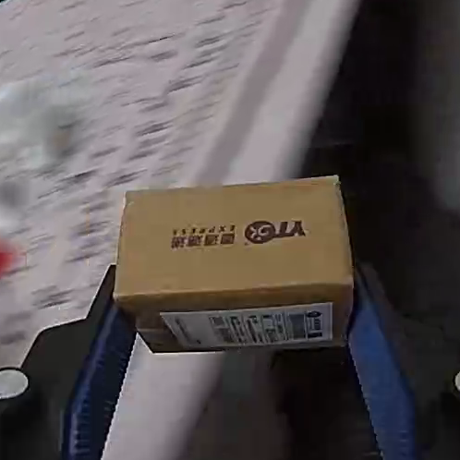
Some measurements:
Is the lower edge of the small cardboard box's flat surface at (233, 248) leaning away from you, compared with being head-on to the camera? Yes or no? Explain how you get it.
Normal (right, down, forward): [-0.15, -0.52, -0.84]
Result: No
